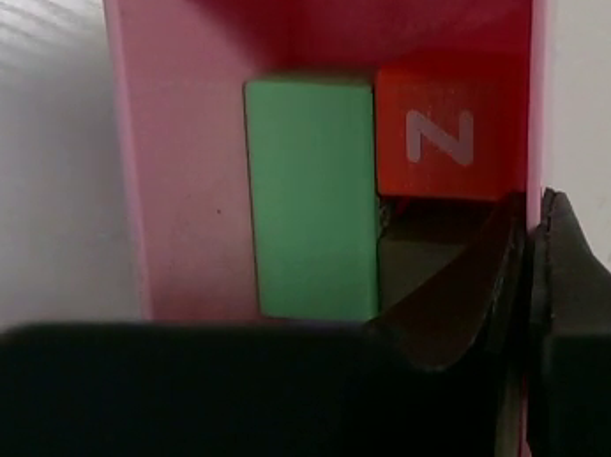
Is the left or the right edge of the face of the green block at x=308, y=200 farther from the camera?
left
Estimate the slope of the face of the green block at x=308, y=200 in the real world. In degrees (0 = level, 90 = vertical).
47°
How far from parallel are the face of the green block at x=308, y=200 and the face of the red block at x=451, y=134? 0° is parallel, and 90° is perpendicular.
3°
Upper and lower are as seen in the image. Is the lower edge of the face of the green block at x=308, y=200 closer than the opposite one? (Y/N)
N
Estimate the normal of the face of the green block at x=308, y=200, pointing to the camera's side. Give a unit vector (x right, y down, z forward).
(-0.36, 0.30, -0.88)
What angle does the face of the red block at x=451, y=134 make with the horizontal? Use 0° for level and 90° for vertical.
47°
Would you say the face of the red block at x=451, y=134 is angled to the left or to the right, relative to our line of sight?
left
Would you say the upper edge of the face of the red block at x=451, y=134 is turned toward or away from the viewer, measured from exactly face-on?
toward
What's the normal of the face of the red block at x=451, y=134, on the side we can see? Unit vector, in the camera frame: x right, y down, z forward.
(-0.34, 0.34, -0.87)
